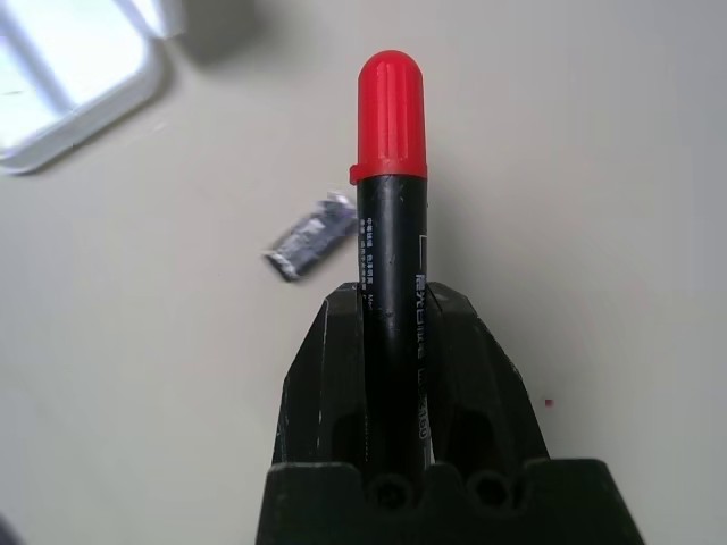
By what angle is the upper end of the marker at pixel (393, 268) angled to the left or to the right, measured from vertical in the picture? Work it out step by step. Ends: upper (387, 51); lower (399, 485)
Result: 2° to the left
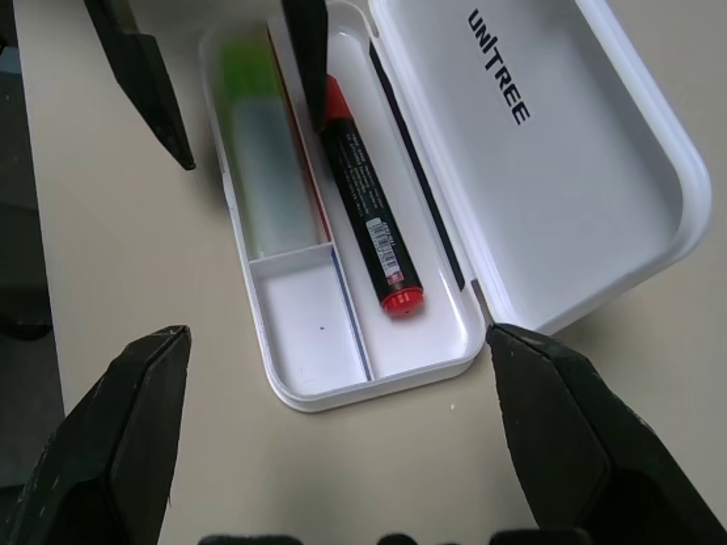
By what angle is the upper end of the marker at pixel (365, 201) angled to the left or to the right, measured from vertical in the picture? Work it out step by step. Ends: upper (319, 80); lower (408, 315)
Result: 21° to the left
